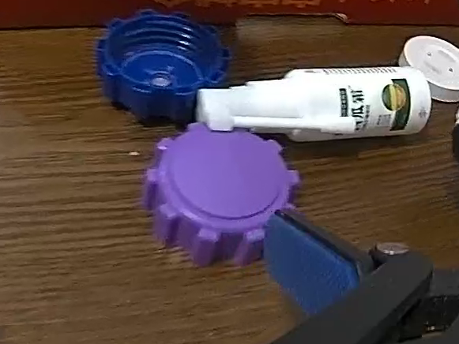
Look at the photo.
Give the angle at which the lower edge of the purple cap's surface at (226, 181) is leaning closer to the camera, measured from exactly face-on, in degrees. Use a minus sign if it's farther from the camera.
36
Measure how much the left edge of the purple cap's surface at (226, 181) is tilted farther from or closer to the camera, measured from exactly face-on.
Closer by 14 degrees
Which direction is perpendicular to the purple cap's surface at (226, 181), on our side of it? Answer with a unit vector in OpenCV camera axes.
x=0.20, y=-0.59, z=-0.78
